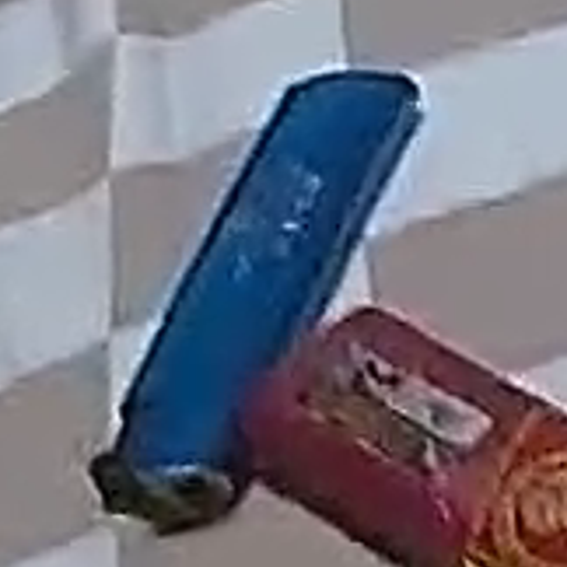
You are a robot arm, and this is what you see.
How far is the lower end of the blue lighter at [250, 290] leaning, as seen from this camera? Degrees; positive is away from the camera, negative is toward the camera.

-39

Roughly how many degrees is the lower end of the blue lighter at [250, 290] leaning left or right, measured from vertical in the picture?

left by 27°

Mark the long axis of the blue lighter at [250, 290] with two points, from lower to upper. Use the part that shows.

[140, 524] and [373, 62]

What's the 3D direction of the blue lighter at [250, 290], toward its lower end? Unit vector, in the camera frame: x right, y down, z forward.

x=-0.32, y=0.71, z=-0.63

